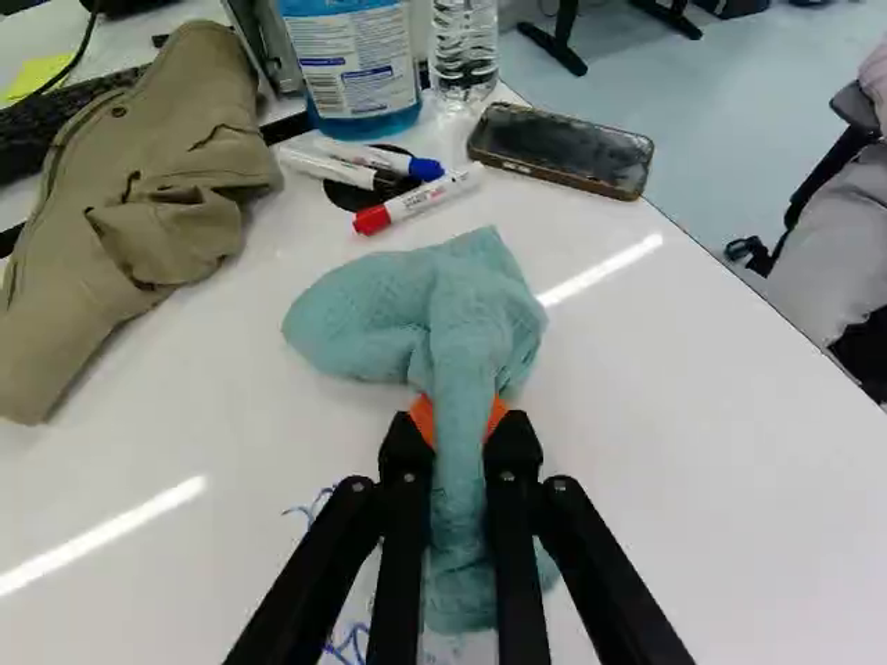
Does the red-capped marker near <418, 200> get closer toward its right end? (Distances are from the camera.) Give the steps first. Ends: right <483, 171>; left <354, 229>
Axis, left to right (right, down, forward): [0.86, -0.48, 0.18]
Result: No
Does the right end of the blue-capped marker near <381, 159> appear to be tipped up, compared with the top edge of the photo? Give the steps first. Ends: right <444, 173>; left <312, 144>
Result: No
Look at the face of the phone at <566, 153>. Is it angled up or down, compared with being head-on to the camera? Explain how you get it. Normal (right, down, forward): [-0.04, -0.44, -0.90]
Result: Up
